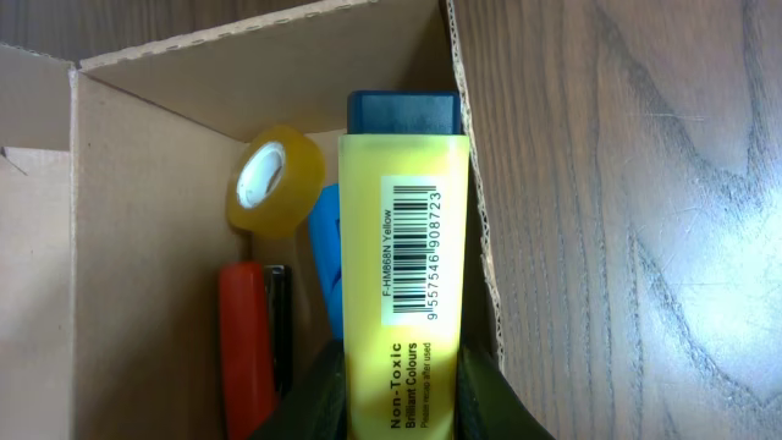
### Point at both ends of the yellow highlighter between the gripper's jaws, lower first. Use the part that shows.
column 408, row 439 and column 401, row 91

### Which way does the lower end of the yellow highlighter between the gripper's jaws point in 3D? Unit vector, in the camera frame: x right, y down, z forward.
[0.03, 0.99, 0.14]

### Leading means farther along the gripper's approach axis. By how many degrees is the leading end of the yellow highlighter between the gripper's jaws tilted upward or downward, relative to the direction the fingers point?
Upward by 72 degrees.

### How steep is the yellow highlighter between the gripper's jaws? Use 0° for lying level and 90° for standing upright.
13 degrees.

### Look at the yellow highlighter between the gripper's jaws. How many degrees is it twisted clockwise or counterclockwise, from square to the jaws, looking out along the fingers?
Counterclockwise by 2 degrees.

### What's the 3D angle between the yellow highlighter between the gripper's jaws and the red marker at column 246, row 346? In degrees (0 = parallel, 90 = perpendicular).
11 degrees.

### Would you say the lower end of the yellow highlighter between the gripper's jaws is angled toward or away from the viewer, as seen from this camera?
Away from the viewer.

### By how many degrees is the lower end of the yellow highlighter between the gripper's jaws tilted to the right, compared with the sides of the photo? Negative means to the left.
1

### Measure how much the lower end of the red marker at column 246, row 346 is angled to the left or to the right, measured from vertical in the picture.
To the right by 4 degrees.

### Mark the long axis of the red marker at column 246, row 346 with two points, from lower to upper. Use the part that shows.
column 253, row 437 and column 239, row 263

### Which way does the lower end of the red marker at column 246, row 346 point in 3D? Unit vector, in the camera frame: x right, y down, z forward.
[0.09, 1.00, -0.04]

